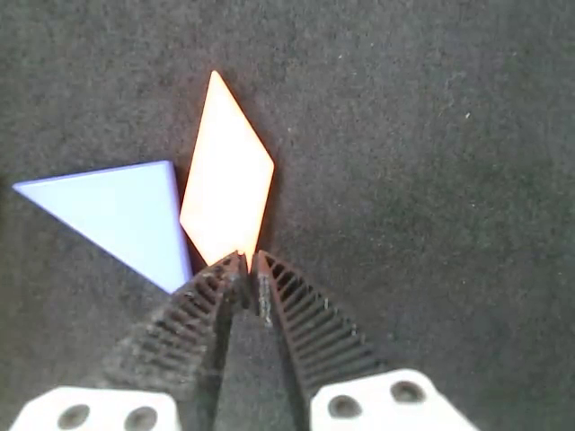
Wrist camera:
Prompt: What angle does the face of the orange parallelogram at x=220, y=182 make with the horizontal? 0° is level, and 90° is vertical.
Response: 14 deg.

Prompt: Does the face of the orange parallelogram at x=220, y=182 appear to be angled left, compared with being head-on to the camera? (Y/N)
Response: Y

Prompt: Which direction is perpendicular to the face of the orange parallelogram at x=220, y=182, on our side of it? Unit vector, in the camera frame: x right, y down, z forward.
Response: (-0.14, 0.01, -0.99)

